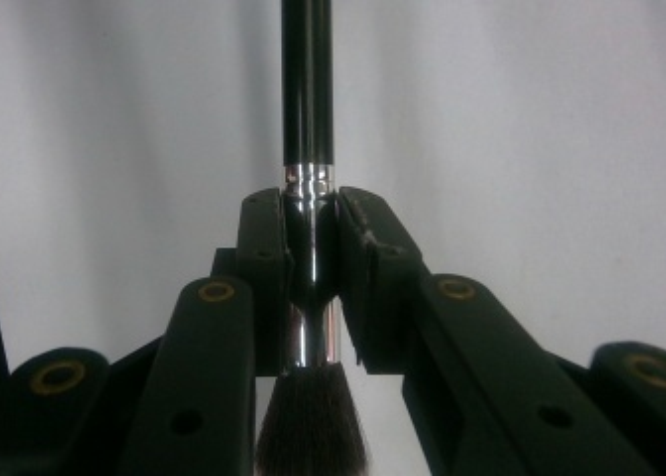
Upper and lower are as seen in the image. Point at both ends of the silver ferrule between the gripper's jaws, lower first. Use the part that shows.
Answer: (314, 370) and (311, 165)
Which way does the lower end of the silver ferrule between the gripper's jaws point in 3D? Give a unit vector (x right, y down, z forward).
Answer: [0.01, 1.00, 0.09]
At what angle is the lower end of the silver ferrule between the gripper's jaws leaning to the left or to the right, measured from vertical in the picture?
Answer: 1 degree to the right
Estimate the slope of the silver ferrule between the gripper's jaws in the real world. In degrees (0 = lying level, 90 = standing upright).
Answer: 6 degrees
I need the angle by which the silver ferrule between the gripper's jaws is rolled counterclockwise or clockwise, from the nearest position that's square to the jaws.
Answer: 1 degree counterclockwise
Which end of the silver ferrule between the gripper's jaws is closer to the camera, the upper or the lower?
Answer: the upper end
